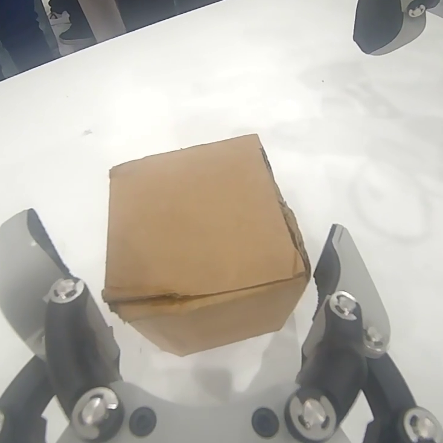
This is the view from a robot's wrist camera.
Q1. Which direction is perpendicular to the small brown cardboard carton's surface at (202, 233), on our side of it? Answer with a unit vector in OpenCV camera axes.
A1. (-0.06, -0.60, -0.80)

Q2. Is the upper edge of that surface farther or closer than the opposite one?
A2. Farther

